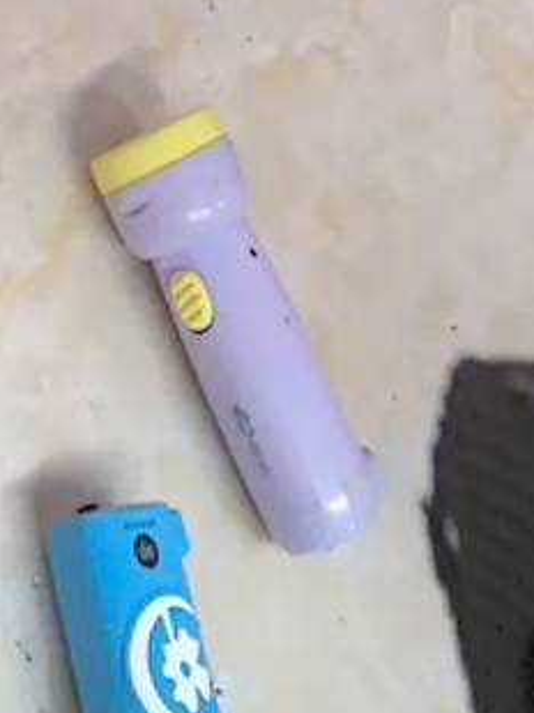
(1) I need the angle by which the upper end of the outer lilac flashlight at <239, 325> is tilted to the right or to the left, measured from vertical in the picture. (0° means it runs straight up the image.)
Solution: To the left by 26°
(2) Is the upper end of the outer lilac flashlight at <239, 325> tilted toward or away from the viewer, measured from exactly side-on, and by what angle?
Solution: Toward the viewer by 8°
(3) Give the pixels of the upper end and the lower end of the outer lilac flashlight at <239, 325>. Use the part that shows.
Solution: <145, 131> and <344, 541>
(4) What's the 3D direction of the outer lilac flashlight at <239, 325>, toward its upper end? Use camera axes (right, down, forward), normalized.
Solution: (-0.45, -0.88, -0.16)
